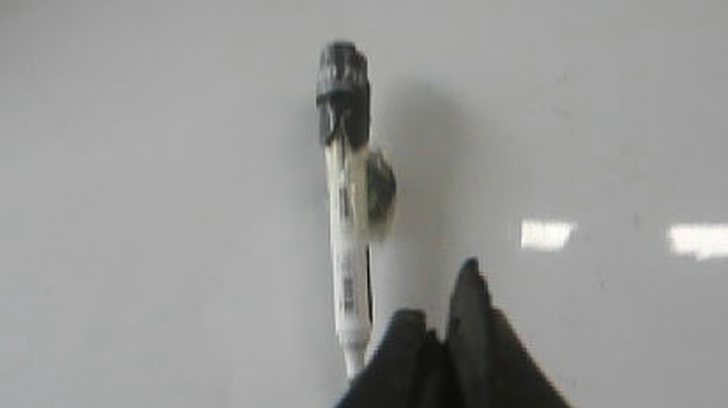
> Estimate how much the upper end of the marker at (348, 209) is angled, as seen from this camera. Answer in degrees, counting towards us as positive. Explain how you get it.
Ends: upper (344, 43); lower (353, 378)
Axis, lower to upper (right, down, forward): x=-0.03, y=-1.00, z=0.01
Result: 0
